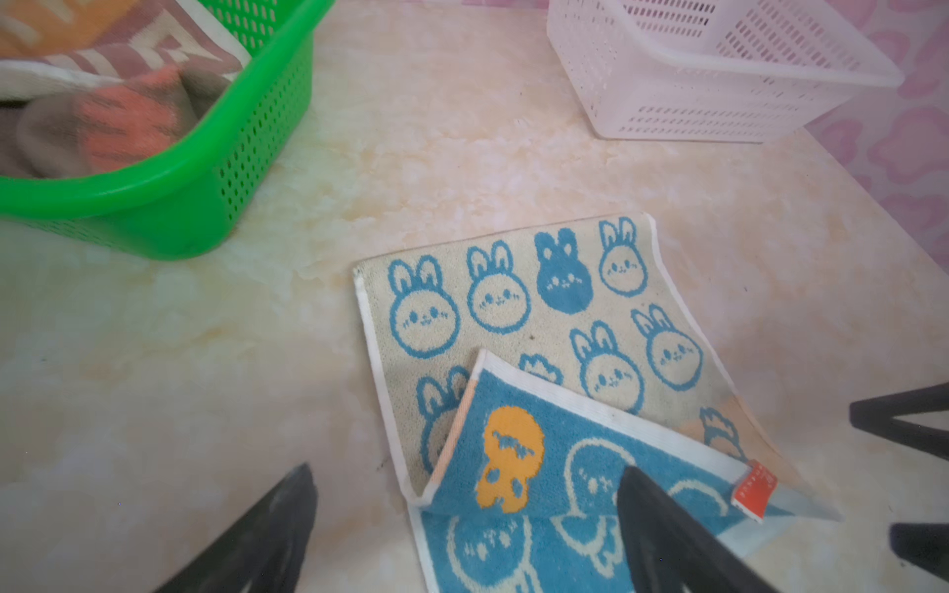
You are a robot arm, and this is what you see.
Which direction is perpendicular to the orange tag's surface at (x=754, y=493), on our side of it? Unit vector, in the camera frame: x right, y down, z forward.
(0.15, -0.48, -0.87)
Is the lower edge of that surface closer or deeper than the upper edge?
Closer
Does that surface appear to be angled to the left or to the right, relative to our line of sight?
To the right
